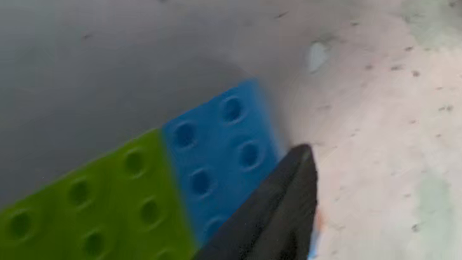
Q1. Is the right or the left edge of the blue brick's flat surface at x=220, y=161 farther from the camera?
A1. Left

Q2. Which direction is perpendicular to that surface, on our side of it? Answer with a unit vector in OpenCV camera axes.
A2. x=-0.26, y=0.09, z=-0.96

